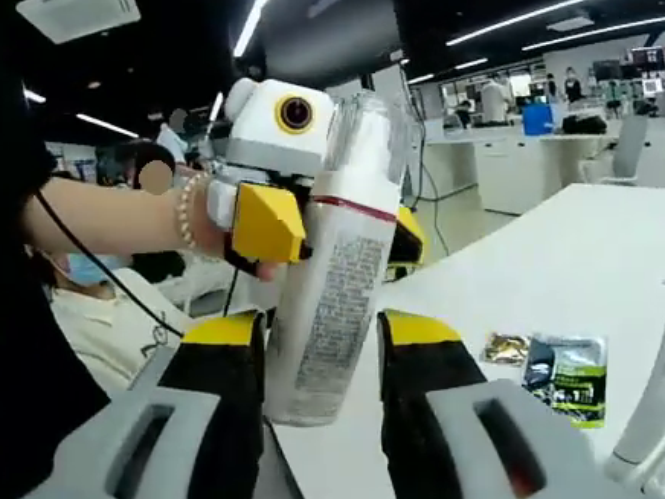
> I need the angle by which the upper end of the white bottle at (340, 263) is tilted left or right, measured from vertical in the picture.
15° right
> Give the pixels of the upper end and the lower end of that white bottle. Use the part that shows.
(380, 95) and (293, 426)
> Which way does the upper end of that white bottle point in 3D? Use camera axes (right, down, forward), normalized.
[0.25, -0.97, -0.06]
